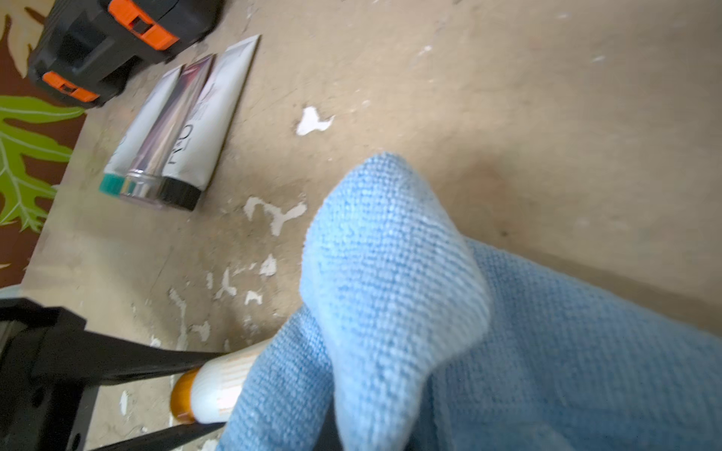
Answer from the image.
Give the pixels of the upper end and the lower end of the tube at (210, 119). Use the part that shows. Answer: (250, 29) and (172, 206)
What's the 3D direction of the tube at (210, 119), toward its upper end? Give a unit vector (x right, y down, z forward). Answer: (0.25, -0.94, 0.24)
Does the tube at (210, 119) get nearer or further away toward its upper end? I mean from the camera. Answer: further away
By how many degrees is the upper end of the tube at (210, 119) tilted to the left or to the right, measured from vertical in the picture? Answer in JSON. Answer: {"direction": "right", "degrees": 24}
